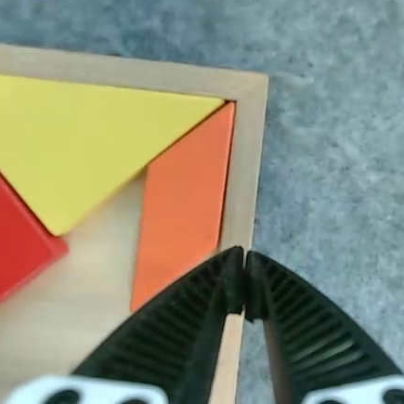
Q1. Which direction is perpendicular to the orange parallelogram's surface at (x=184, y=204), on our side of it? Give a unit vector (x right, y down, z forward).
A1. (-0.09, 0.05, -0.99)

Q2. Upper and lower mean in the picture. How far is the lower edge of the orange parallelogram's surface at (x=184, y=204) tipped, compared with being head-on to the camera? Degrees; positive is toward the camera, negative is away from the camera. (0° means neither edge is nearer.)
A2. -3

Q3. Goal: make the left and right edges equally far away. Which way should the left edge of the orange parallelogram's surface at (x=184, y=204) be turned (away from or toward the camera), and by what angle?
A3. turn it toward the camera by 8°

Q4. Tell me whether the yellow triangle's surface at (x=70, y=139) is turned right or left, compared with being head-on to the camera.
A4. left

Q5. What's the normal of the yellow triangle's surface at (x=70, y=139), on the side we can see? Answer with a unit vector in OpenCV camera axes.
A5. (-0.12, 0.01, -0.99)

